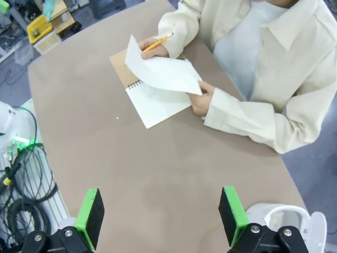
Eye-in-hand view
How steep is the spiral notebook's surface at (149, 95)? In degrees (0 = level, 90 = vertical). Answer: 0°.
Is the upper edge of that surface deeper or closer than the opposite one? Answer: Deeper.
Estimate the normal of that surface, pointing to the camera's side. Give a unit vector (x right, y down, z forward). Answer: [-0.05, -0.30, -0.95]
